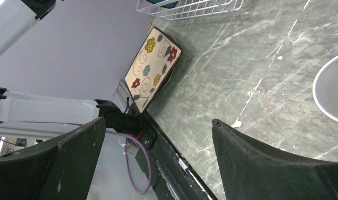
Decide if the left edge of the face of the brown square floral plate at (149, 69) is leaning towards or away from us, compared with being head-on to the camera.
Away from us
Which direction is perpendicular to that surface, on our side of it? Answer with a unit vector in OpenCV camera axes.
(-0.73, -0.26, -0.63)
